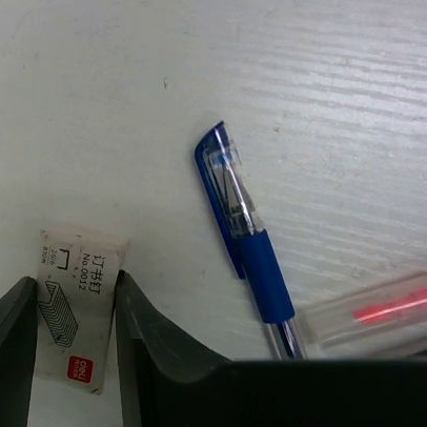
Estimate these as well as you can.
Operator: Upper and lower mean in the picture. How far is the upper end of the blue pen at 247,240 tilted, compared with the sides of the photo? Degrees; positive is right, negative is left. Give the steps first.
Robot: Ends: upper 201,130; lower 296,359
Result: -23
